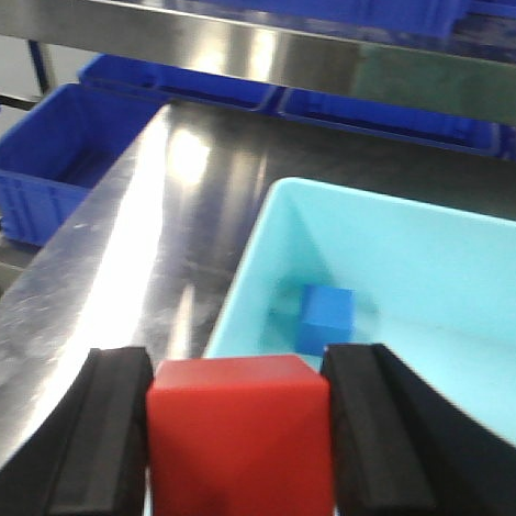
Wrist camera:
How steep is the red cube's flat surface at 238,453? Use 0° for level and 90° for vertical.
57 deg
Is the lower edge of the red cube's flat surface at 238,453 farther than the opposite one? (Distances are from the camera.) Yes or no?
Yes
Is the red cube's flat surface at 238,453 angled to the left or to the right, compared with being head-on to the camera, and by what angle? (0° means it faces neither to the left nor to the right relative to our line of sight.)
4 deg right
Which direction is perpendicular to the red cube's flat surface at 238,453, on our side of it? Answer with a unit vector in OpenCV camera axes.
x=0.09, y=0.23, z=-0.97
